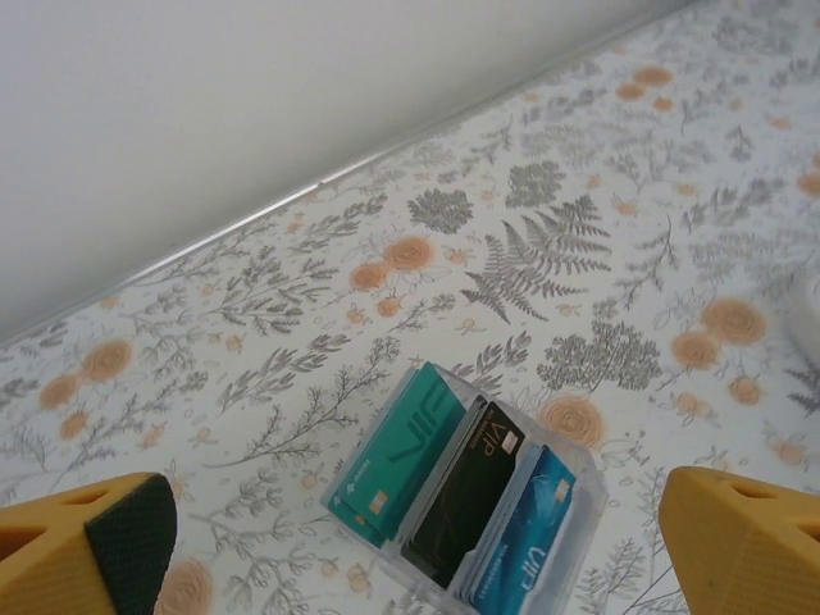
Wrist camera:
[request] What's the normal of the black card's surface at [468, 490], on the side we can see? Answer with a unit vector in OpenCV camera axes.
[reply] (0.55, -0.13, -0.82)
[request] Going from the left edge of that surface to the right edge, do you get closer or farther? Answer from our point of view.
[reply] farther
